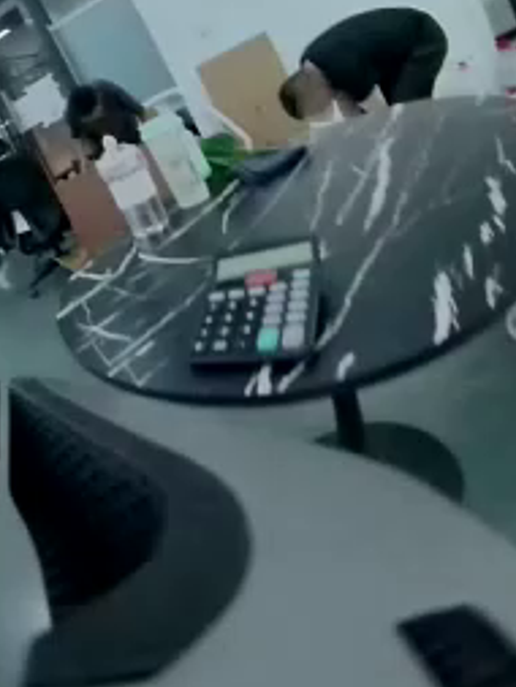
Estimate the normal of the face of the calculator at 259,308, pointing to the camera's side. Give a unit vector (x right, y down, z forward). (-0.33, -0.62, -0.71)
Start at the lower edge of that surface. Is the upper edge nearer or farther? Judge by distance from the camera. Farther.
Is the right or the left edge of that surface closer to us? Right.
